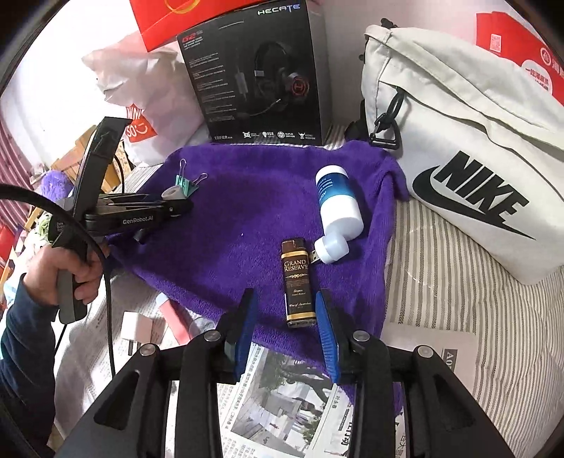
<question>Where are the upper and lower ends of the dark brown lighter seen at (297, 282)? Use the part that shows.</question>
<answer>(292, 238) and (301, 327)</answer>
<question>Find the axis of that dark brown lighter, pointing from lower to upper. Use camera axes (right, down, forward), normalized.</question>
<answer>[-0.06, -0.77, 0.63]</answer>
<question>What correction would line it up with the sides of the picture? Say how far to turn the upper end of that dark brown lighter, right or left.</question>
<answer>turn it 6 deg right</answer>
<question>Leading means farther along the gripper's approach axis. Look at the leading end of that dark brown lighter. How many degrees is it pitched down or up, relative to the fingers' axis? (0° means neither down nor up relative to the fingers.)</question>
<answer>39 deg up</answer>
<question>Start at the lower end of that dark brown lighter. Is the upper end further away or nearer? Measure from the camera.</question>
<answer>further away</answer>
